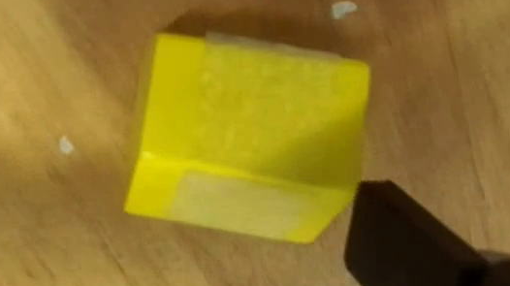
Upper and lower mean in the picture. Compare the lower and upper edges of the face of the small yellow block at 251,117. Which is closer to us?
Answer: lower
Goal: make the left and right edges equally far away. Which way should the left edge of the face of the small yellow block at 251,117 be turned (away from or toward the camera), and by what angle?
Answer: turn it away from the camera by 12 degrees
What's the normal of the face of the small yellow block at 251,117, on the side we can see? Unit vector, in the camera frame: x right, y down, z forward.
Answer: x=0.21, y=-0.20, z=-0.96
